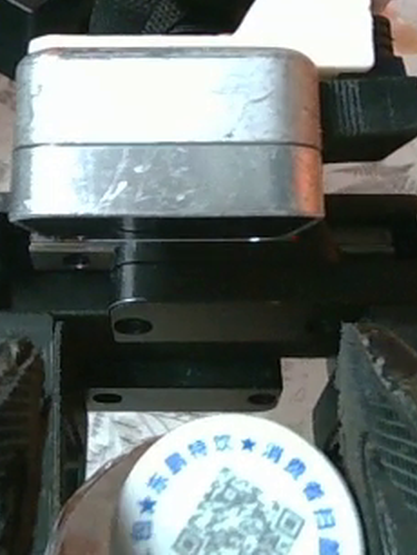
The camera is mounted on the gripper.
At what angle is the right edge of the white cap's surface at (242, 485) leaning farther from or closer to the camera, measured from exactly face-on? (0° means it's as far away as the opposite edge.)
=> farther from the camera by 4 degrees
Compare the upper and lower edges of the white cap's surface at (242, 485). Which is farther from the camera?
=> the upper edge
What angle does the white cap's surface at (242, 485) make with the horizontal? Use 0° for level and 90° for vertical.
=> 4 degrees
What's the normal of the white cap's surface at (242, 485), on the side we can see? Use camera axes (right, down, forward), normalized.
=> x=0.03, y=-0.49, z=-0.87
